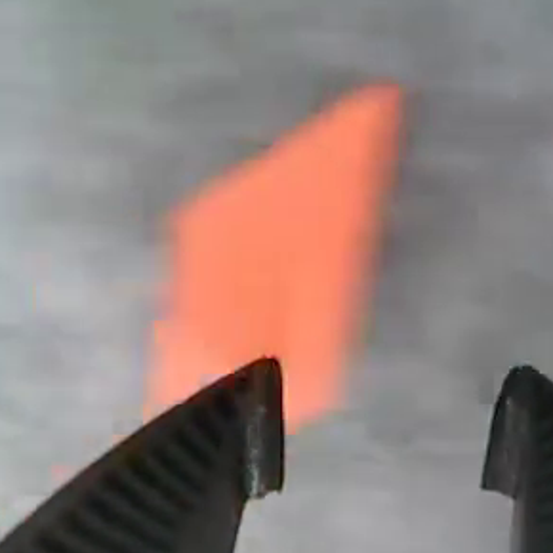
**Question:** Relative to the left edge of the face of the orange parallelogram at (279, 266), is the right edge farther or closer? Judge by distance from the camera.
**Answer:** Closer

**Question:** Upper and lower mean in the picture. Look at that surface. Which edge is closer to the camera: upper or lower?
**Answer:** The upper edge

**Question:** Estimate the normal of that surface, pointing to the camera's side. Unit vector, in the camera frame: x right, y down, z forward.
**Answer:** [-0.24, 0.37, -0.90]

